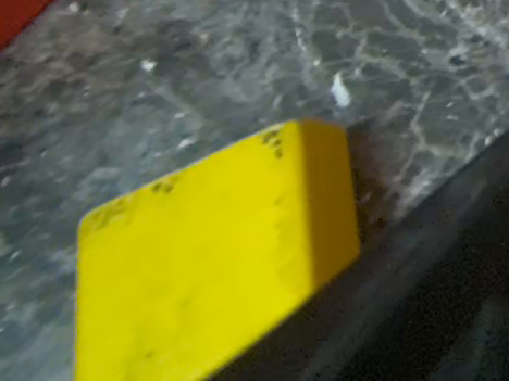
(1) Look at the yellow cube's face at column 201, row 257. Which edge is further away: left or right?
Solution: left
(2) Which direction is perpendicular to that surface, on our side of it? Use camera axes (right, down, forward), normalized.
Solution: x=-0.54, y=-0.15, z=-0.83
